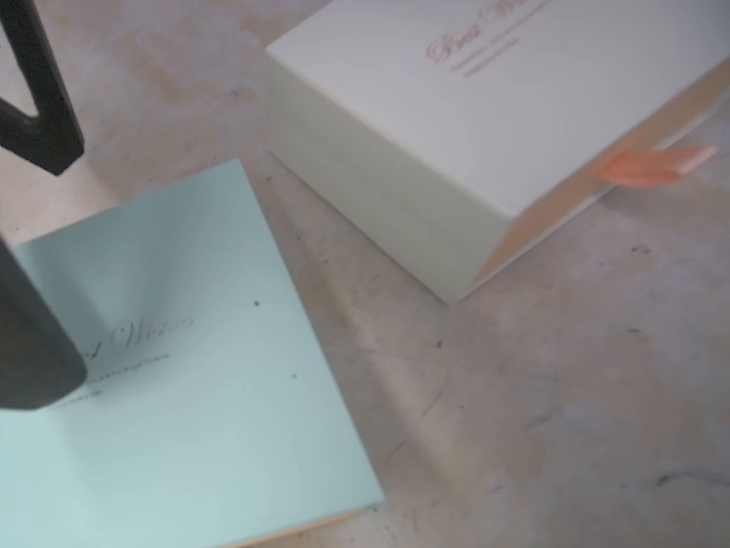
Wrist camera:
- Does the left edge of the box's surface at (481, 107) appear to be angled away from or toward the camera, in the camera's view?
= toward
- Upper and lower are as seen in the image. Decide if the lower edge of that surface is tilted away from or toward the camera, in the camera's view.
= toward
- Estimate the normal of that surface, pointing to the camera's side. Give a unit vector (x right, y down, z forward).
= (0.15, -0.56, -0.81)
